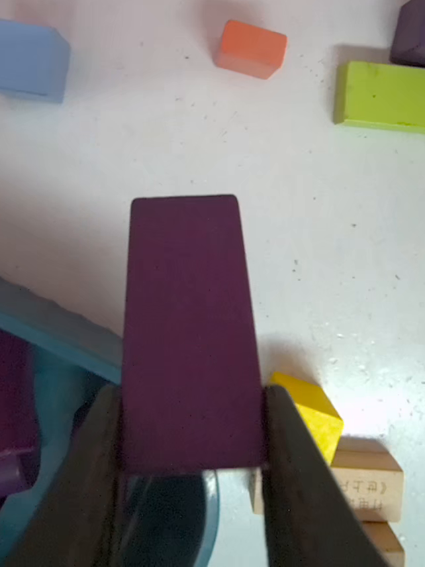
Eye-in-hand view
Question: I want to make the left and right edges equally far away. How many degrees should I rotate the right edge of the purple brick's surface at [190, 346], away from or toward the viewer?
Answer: Turn it away from the viewer by 5°

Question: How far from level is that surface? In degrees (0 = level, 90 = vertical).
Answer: 37°

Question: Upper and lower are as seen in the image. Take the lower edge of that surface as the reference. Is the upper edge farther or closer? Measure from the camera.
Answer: Farther

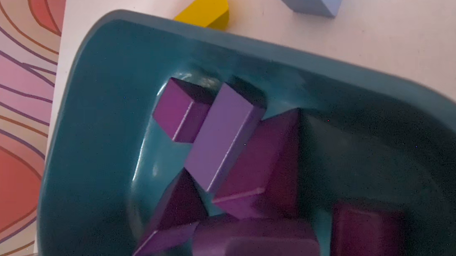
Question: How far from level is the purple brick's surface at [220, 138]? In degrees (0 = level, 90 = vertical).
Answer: 1°

